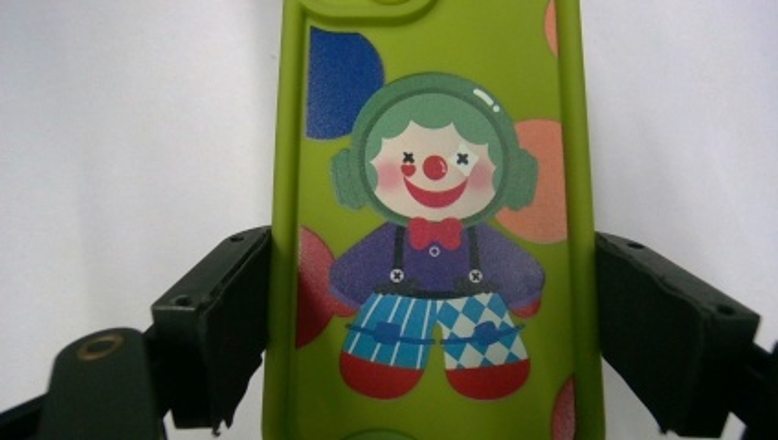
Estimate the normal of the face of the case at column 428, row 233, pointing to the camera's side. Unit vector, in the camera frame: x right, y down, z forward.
x=-0.03, y=-0.14, z=-0.99

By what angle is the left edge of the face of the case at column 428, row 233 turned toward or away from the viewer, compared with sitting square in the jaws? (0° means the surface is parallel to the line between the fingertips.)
Away by 2°.

